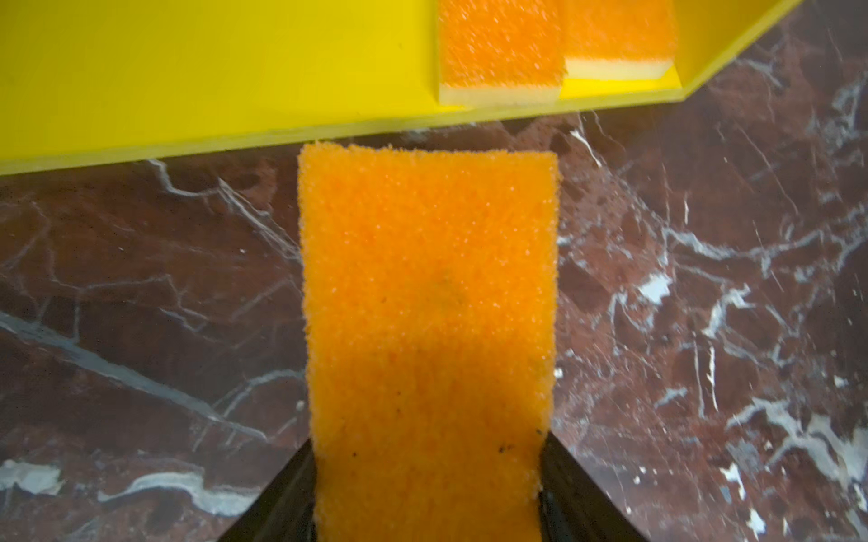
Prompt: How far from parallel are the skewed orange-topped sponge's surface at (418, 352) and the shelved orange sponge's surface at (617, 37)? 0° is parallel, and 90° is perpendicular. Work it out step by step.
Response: Normal (right, down, forward): (0.04, 0.03, -1.00)
Other normal: (0.05, -0.13, -0.99)
Result: 9°

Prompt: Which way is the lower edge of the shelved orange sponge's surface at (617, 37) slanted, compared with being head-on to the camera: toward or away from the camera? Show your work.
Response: Normal (right, down, forward): (0.05, -0.13, -0.99)
Result: toward the camera

